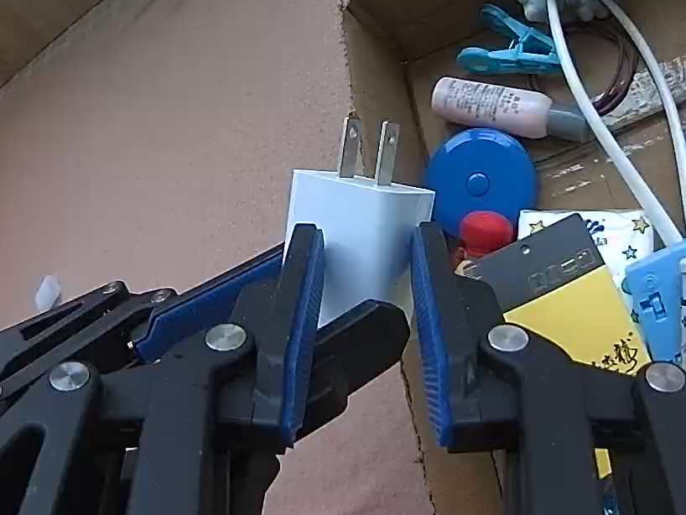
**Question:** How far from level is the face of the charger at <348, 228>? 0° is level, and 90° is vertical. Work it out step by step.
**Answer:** Normal (right, down, forward): x=-0.48, y=-0.07, z=-0.87
Up: x=-0.51, y=-0.15, z=-0.85
Result: 5°

